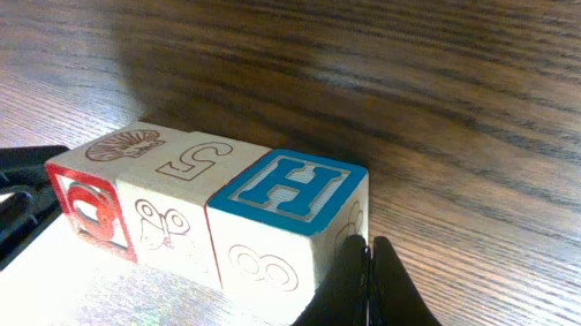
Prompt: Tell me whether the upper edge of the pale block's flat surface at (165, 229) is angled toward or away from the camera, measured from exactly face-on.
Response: Toward

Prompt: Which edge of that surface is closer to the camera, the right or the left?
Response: Right

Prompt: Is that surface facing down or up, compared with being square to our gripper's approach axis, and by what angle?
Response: Up by 3°

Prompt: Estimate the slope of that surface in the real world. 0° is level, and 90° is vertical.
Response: 3°

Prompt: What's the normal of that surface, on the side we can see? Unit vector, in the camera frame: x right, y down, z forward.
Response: x=-0.52, y=0.43, z=-0.73

